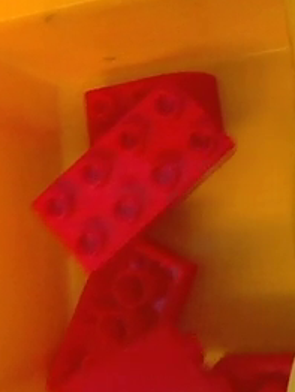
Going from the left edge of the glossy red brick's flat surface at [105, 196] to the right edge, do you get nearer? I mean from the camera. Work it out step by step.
Normal (right, down, forward): x=-0.36, y=-0.08, z=-0.93
Result: yes
